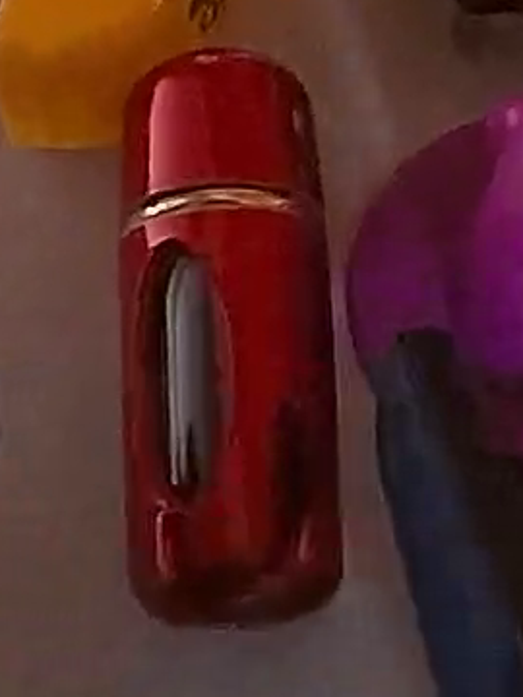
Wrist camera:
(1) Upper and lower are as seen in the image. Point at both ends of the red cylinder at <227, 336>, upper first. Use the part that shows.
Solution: <215, 46> and <238, 625>
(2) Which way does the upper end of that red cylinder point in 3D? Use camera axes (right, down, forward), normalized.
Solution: (-0.05, -0.97, 0.24)
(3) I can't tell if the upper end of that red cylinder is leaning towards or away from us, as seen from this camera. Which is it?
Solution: away from us
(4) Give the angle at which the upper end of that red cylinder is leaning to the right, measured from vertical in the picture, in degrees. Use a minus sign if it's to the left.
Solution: -2
